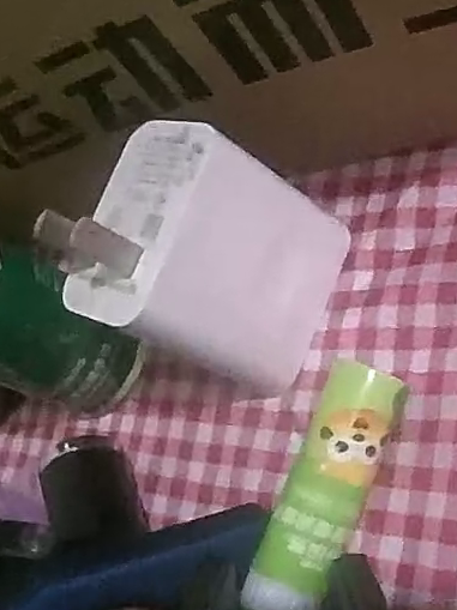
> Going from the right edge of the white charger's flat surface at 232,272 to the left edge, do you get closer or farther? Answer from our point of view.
Closer
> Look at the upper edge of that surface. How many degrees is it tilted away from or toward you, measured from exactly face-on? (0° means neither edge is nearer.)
Toward by 12 degrees
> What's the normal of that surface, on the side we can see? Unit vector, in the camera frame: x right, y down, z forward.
[0.65, 0.18, -0.74]
